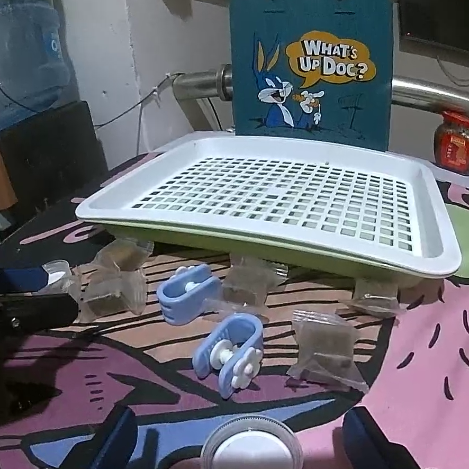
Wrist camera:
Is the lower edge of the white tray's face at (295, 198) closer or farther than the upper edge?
Closer

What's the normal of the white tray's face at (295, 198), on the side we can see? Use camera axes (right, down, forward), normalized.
[-0.08, -0.86, -0.50]

